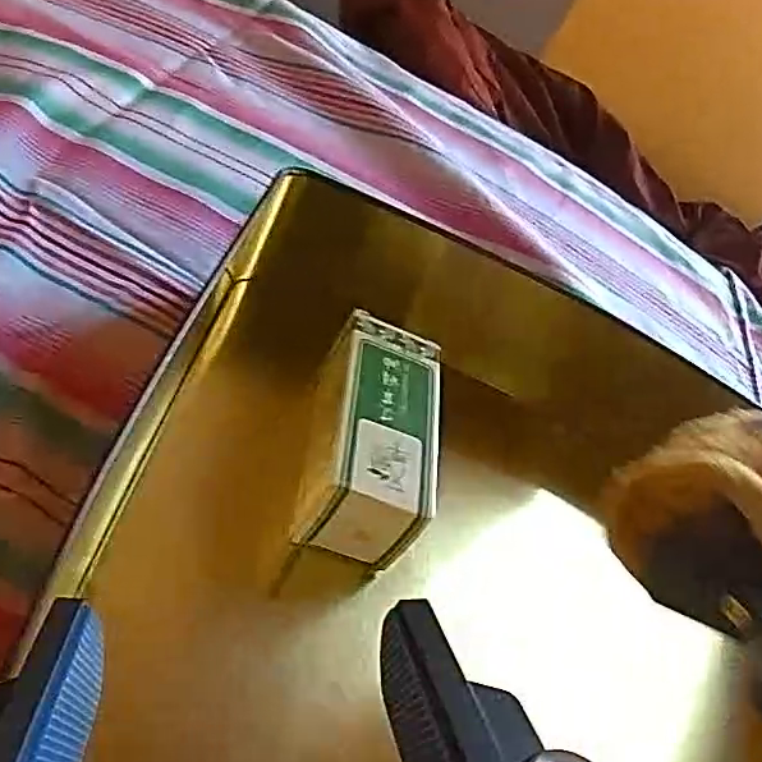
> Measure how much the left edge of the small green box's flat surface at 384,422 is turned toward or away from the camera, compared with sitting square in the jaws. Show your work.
Normal (right, down, forward): (0.39, -0.56, -0.73)
Line between the fingertips: (0.98, 0.01, 0.19)
Result: 14 degrees toward
